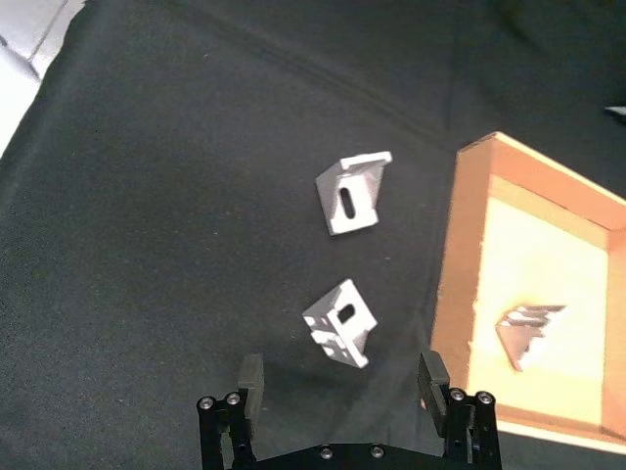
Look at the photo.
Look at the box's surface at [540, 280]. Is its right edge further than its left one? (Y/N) Y
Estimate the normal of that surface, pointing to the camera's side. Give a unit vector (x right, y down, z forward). (0.41, -0.15, -0.90)
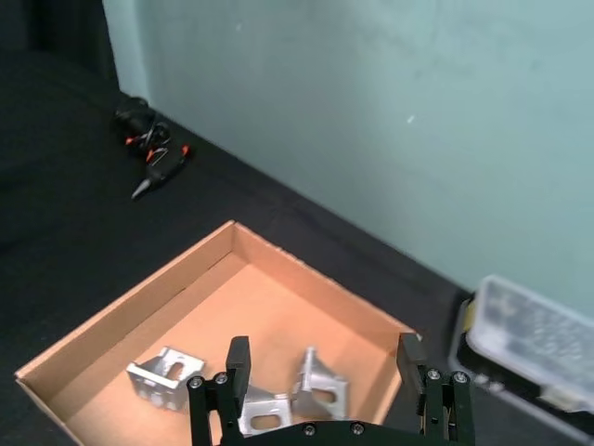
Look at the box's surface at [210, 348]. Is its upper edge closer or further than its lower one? Further
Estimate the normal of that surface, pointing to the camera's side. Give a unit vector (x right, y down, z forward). (0.19, -0.73, -0.66)
